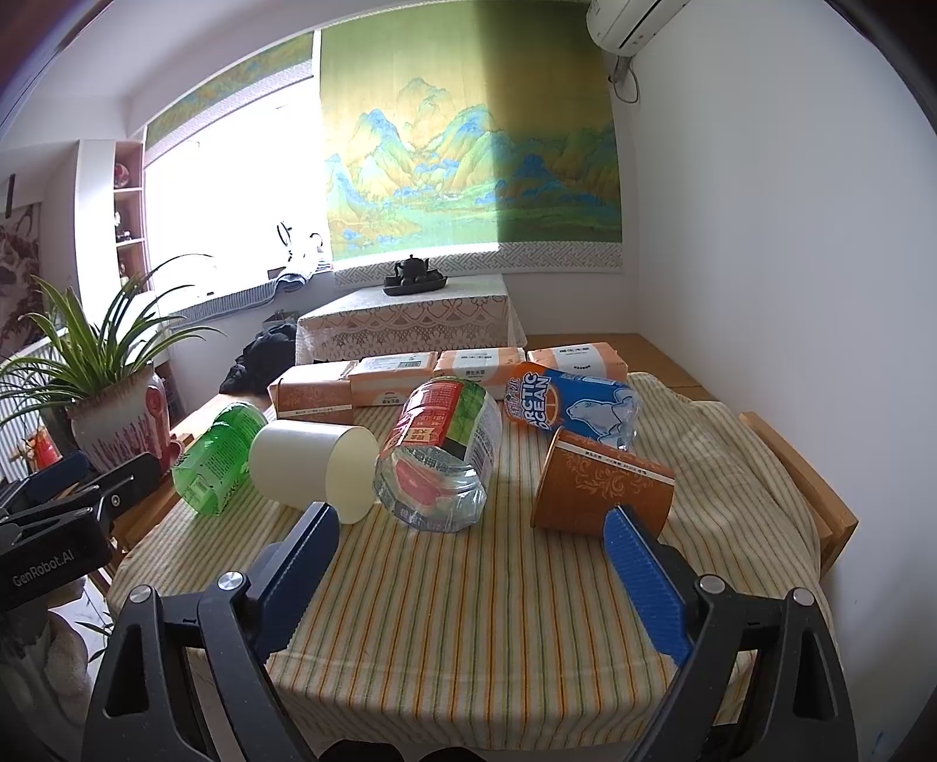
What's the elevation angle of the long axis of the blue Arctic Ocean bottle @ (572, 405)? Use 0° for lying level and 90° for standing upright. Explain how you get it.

Ends: right (639, 418); left (504, 391)
Axis, left to right (right, down, forward): [0.74, 0.13, -0.66]
Up: [-0.08, -0.92, -0.39]
Result: 5°.

